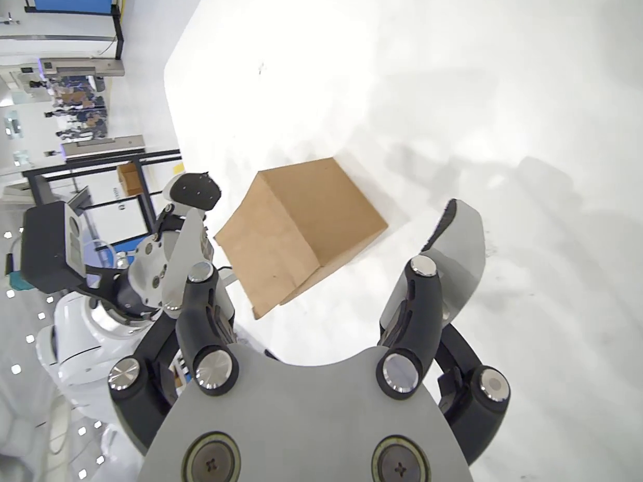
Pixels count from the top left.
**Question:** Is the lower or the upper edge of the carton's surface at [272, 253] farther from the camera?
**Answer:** The lower edge

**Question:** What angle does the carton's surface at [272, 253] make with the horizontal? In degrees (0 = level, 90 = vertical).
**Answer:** 14 degrees

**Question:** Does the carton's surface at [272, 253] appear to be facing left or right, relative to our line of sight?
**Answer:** Left

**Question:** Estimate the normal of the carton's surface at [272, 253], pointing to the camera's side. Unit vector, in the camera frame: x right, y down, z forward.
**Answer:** (-0.61, 0.22, -0.76)

